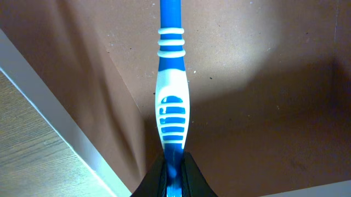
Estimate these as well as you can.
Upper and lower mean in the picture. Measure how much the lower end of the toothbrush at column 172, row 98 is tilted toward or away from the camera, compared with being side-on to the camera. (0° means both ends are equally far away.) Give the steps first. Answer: Ends: lower column 174, row 196; upper column 169, row 0
Axis, upper to lower (right, down, forward): (0.02, 0.98, 0.19)
Result: away by 14 deg
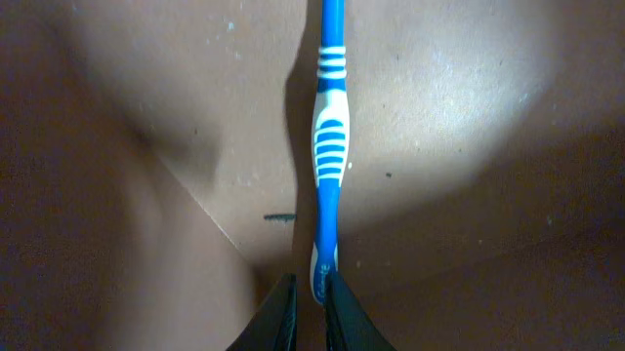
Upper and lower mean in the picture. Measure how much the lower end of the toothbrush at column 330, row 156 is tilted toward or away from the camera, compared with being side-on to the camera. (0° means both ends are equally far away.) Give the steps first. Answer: Ends: lower column 326, row 304; upper column 332, row 0
Axis, upper to lower (right, down, forward): (0.00, 0.92, 0.40)
Result: away by 25 deg
